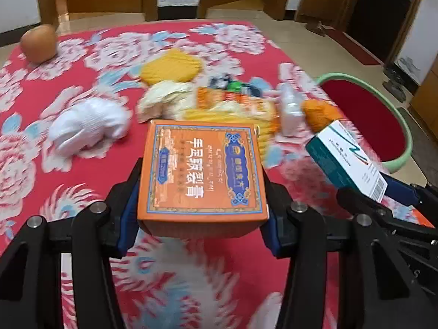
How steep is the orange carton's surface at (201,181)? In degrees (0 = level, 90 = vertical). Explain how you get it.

Normal (right, down, forward): (0.13, -0.42, -0.90)
Up: (0.18, -0.55, -0.82)
Result: 9 degrees.

